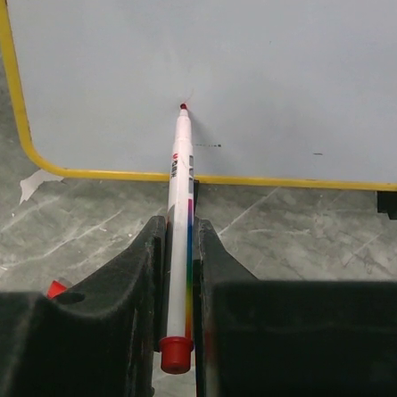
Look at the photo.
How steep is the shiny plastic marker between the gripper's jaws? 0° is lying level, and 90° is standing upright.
40°
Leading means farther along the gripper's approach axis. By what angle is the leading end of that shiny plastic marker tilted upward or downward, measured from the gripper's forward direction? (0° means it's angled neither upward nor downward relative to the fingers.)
9° downward
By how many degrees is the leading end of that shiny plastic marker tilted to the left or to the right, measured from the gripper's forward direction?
1° to the left
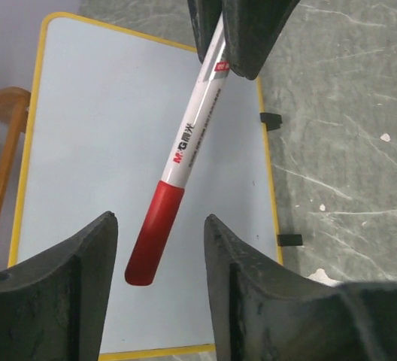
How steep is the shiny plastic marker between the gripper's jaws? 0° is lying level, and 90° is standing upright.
9°
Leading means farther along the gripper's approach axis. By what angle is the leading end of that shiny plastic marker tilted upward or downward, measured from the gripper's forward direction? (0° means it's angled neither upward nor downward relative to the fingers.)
45° upward
